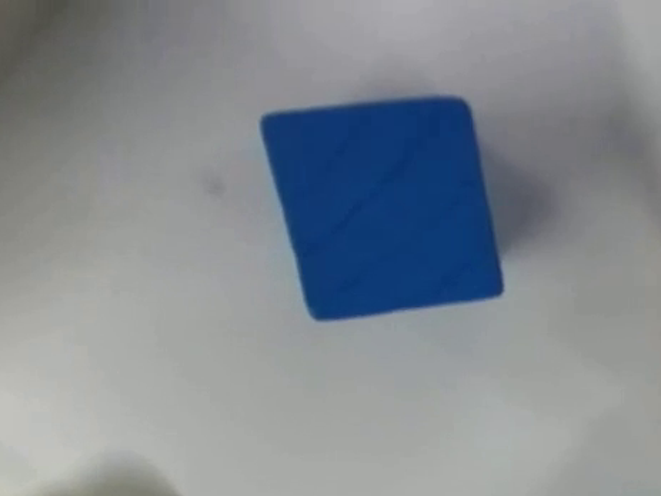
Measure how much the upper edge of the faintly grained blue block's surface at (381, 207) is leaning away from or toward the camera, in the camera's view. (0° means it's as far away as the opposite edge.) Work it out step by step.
Normal (right, down, forward): [-0.09, 0.08, -0.99]
Result: toward the camera by 3°

